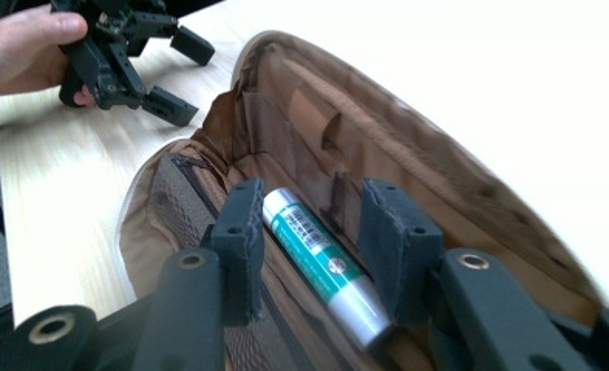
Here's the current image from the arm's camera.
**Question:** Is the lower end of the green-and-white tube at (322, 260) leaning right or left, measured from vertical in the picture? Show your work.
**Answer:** Ends: lower (379, 336); upper (271, 192)
Result: Right

